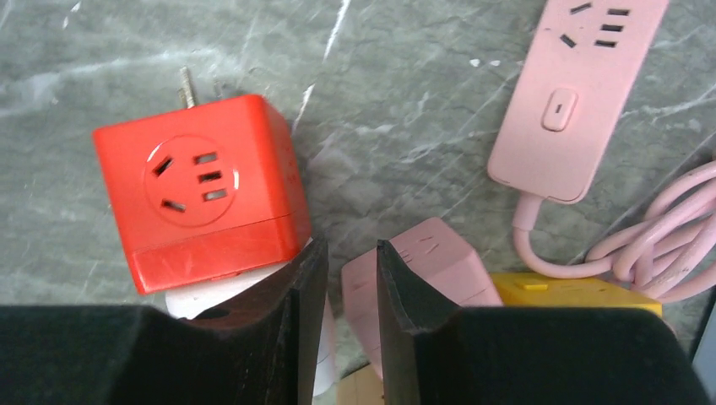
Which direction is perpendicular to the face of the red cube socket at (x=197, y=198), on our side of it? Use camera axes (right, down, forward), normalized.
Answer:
x=0.01, y=0.11, z=-0.99
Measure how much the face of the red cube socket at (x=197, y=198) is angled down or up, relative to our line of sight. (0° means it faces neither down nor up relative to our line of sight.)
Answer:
Down by 6°
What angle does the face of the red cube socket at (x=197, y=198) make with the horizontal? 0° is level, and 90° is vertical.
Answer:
7°
